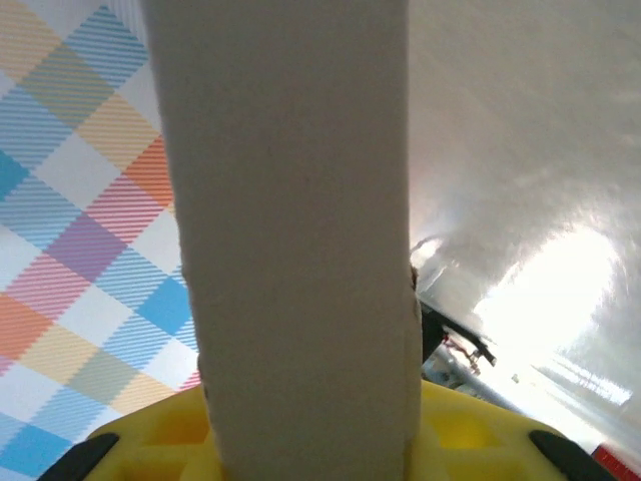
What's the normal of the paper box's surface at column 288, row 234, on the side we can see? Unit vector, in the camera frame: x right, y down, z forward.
[0.06, 0.20, -0.98]
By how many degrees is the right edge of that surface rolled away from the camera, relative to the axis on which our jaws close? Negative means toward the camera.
3
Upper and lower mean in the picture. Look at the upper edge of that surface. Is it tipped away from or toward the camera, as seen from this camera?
toward the camera
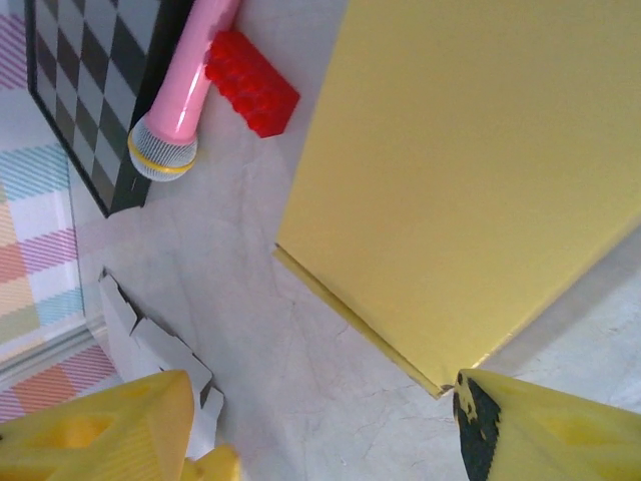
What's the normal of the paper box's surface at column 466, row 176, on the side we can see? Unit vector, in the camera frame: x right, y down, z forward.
[-0.64, 0.35, -0.69]
